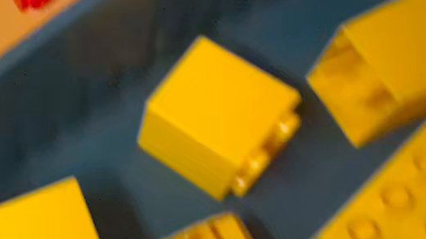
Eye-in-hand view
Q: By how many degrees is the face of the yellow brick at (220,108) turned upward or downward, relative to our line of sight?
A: 27° upward
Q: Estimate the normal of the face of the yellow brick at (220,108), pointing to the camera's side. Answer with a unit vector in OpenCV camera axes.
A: (0.17, -0.43, -0.88)
